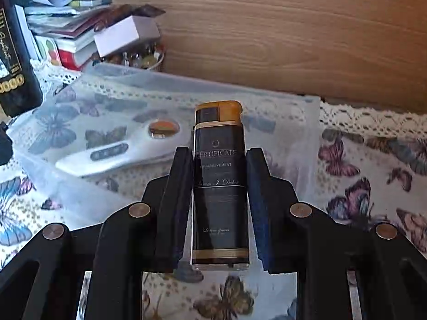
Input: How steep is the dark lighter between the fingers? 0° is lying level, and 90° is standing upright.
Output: 18 degrees
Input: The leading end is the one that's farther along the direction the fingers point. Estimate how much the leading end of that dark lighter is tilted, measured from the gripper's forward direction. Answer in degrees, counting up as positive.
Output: 37
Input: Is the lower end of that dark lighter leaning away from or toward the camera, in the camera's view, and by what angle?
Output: 21 degrees toward the camera
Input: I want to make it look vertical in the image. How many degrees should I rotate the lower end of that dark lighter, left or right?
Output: 0 degrees
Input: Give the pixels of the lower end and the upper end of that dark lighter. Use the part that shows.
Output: (219,267) and (220,100)
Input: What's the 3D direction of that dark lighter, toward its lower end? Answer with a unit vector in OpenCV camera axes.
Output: [-0.02, 0.91, -0.40]
